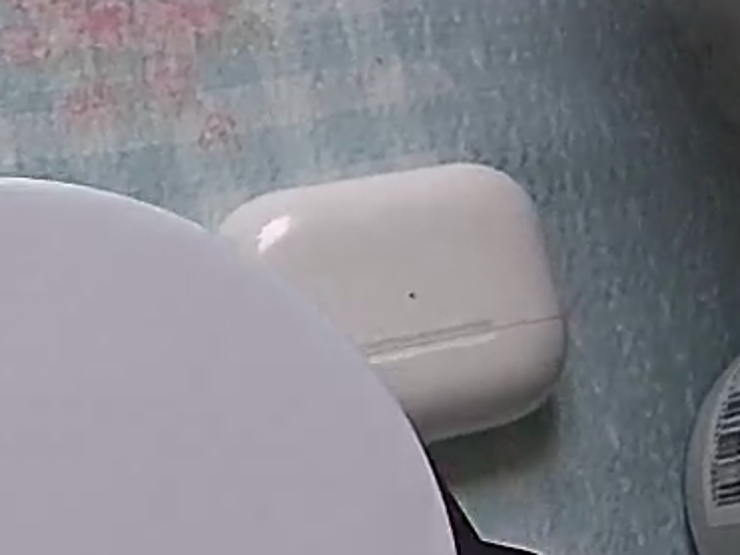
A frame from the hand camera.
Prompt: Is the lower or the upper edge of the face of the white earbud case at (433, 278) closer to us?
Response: lower

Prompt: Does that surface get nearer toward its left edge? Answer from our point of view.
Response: yes

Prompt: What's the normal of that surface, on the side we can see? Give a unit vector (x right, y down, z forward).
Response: [0.32, -0.32, -0.89]

